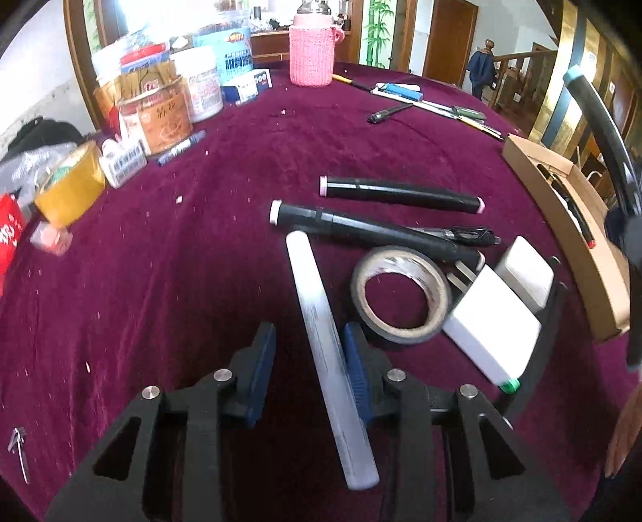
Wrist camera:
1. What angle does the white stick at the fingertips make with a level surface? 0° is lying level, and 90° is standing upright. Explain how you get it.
Ends: lower 365,489; upper 295,231
Axis, upper to lower (right, down, forward): [0.24, 0.73, -0.63]
Up: [0.05, -0.56, -0.83]
Result: 7°
